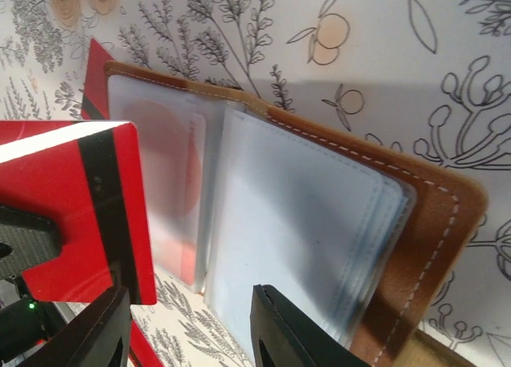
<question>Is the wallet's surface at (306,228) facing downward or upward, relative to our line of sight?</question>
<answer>Down.</answer>
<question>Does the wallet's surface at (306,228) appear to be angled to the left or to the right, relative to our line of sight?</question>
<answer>Left.</answer>
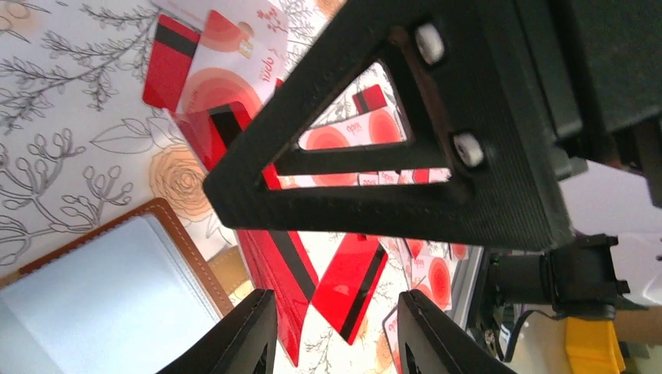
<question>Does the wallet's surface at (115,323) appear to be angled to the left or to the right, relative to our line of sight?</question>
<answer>Right.</answer>
